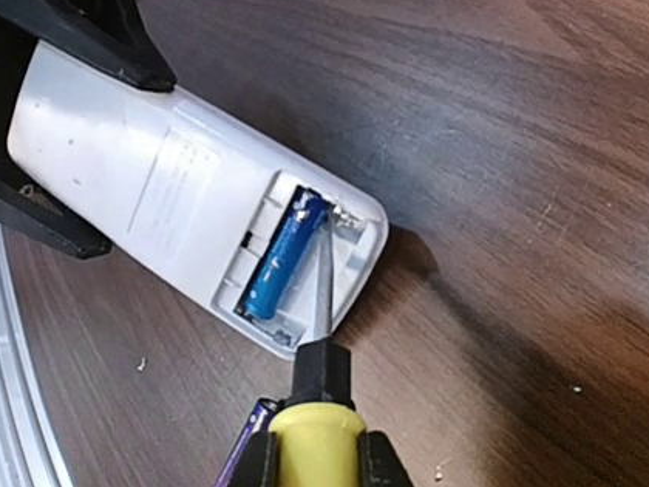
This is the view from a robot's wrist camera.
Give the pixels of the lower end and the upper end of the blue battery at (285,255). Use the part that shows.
(252,316) and (318,193)

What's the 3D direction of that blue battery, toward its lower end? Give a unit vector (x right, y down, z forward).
[-0.46, 0.83, 0.31]

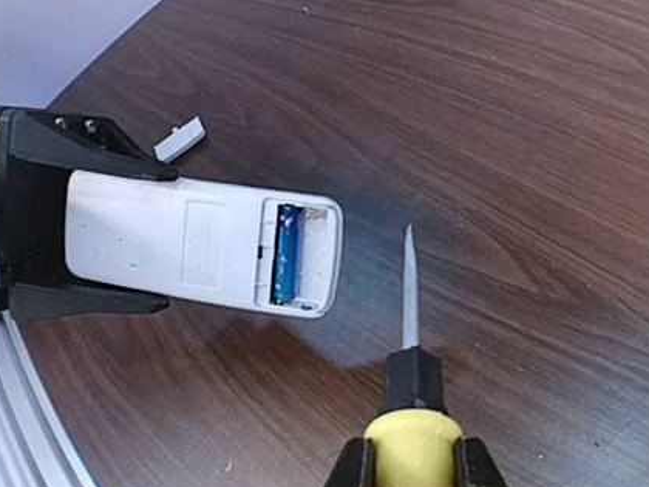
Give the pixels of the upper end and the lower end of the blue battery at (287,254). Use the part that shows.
(290,205) and (283,304)

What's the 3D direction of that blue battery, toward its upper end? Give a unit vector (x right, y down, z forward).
[0.09, -0.98, -0.18]

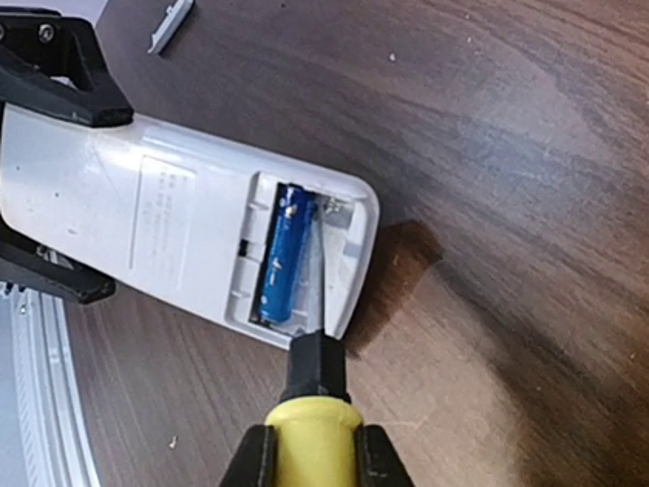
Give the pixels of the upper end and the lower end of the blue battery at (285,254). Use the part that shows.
(298,186) and (272,322)

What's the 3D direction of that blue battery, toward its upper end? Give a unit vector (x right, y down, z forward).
[0.19, -0.92, -0.33]

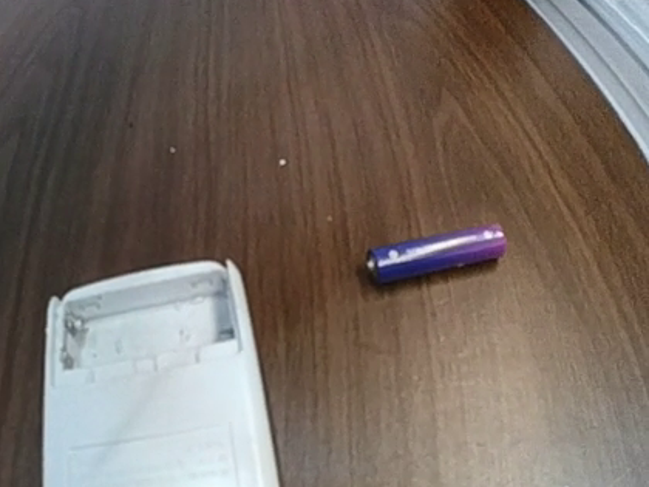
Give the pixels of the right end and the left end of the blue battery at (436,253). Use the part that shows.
(505,238) and (367,269)

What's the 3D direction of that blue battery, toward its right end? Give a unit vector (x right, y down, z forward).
[0.96, -0.22, 0.19]

